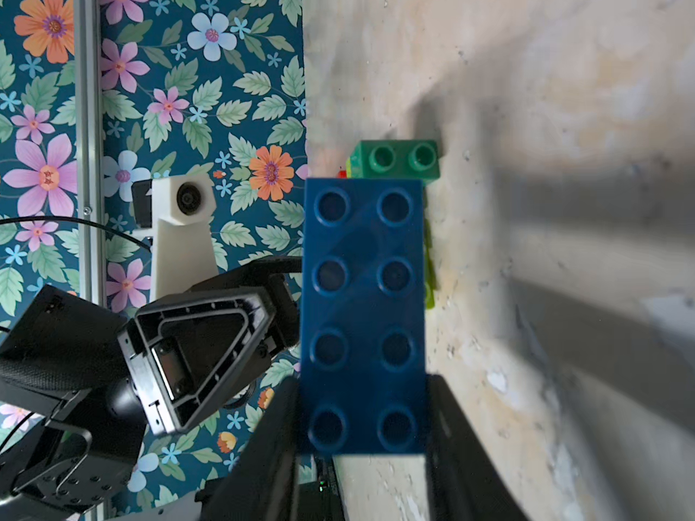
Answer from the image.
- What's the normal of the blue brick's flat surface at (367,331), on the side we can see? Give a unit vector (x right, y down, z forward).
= x=-0.02, y=-0.07, z=-1.00
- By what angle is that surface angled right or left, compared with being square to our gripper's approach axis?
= 0°
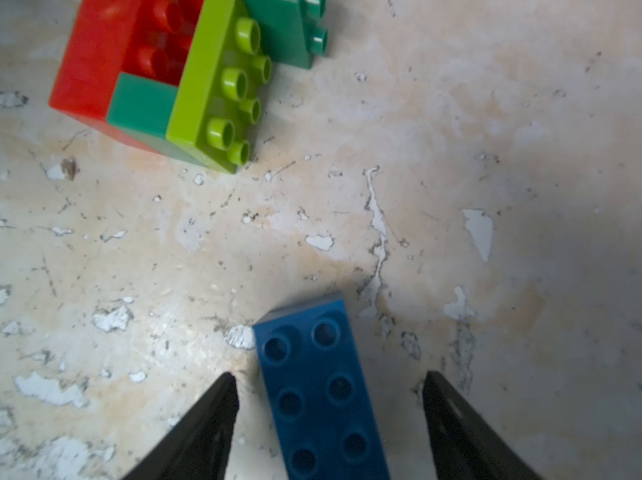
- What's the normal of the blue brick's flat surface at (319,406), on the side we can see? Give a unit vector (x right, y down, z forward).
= x=0.00, y=-0.08, z=-1.00
